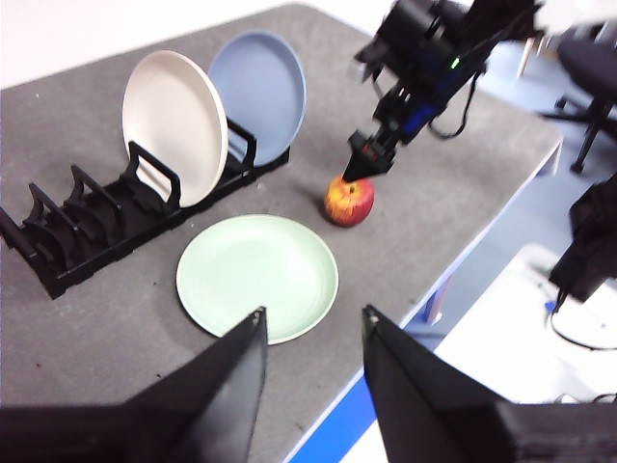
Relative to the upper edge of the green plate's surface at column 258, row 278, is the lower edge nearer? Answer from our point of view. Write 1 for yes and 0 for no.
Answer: 1
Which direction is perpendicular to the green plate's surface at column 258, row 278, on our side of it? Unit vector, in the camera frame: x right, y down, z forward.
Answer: x=0.11, y=-0.65, z=-0.75
